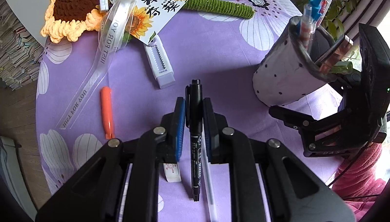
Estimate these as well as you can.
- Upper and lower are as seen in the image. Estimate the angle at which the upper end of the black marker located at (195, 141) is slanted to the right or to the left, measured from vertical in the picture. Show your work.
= Ends: upper (194, 79); lower (197, 201)
Result: To the left by 1°.
